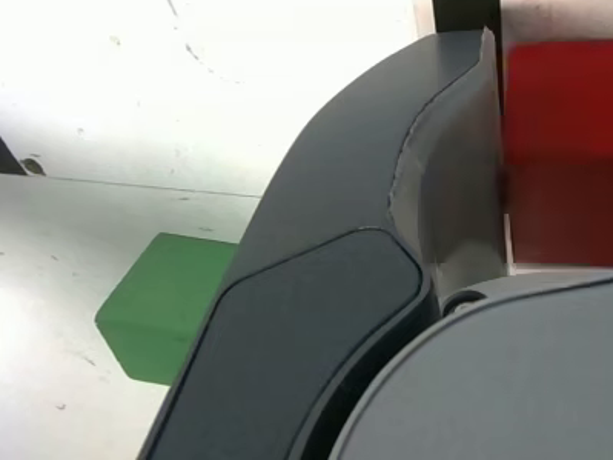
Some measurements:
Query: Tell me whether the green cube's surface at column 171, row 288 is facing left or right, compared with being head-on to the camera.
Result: left
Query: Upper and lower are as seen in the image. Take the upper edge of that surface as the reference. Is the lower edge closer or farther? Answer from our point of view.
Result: closer
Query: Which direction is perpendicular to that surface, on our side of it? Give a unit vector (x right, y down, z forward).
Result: x=-0.17, y=-0.66, z=-0.73
